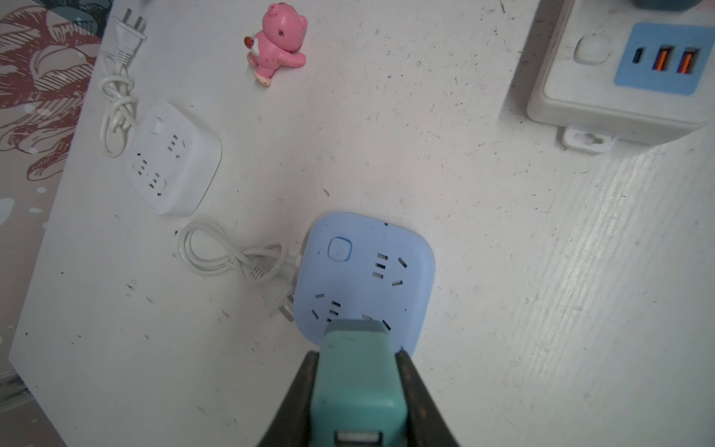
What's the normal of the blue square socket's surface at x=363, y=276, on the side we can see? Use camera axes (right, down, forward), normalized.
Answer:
(-0.32, -0.03, -0.95)
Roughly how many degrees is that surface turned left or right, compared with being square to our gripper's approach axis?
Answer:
22 degrees left
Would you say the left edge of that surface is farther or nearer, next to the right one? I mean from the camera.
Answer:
farther
